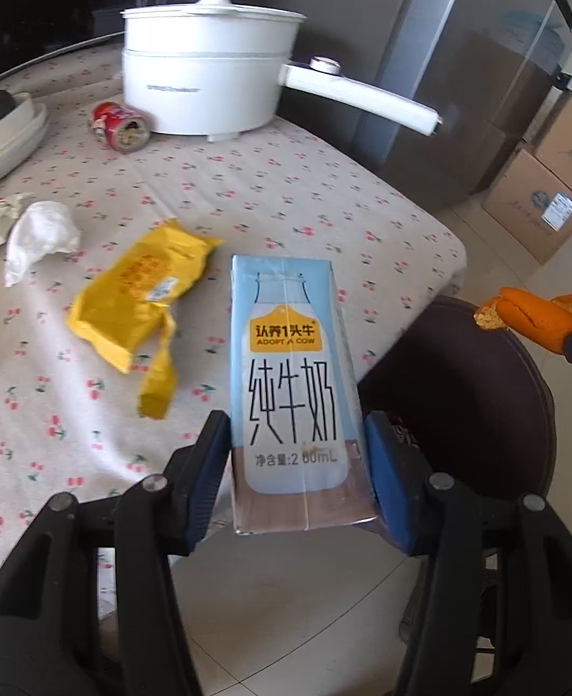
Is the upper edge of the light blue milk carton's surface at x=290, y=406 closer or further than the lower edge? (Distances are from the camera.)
further

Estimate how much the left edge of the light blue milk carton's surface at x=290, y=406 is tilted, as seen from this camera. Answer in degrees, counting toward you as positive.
8

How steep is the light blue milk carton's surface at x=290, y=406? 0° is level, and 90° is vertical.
4°

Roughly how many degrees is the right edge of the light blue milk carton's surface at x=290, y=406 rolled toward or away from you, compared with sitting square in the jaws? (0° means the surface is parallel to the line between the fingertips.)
8° away from me

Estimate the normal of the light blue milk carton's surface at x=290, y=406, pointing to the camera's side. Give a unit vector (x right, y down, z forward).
x=0.12, y=-0.52, z=-0.84

